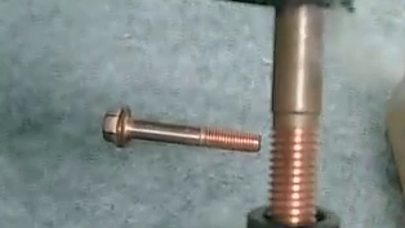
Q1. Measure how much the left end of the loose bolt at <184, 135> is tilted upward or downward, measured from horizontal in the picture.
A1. up by 7 degrees

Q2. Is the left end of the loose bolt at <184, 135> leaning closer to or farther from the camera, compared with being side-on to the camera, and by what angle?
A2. farther by 3 degrees

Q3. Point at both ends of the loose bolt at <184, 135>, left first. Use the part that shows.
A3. <102, 125> and <261, 144>

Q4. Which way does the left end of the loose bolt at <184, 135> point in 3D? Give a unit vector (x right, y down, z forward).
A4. [-0.99, -0.12, 0.03]

